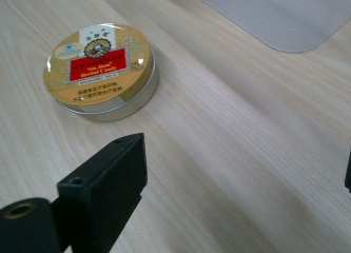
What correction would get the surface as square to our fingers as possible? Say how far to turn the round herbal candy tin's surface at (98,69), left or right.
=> turn it 4° right
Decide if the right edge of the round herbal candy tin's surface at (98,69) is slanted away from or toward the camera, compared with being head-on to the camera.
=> toward the camera
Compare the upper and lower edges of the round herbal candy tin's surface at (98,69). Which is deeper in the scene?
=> the upper edge
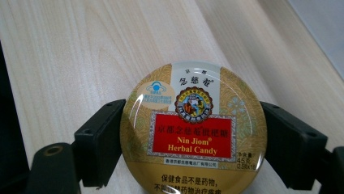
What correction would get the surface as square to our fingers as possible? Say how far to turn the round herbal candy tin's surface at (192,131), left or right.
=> turn it 5° right
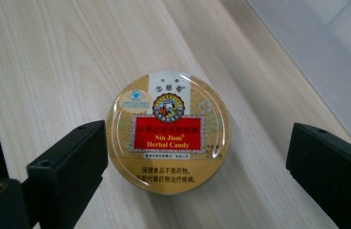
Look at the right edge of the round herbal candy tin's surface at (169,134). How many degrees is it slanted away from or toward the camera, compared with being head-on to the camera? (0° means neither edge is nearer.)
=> 2° toward the camera
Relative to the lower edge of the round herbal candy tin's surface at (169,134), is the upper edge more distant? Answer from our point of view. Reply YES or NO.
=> YES
